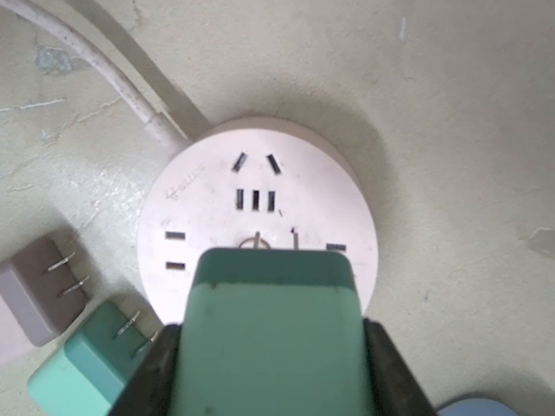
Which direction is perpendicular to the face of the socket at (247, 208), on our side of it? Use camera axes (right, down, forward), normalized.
[-0.07, 0.34, -0.94]
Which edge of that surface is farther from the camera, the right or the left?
The left edge.
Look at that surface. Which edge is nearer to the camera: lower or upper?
The upper edge.
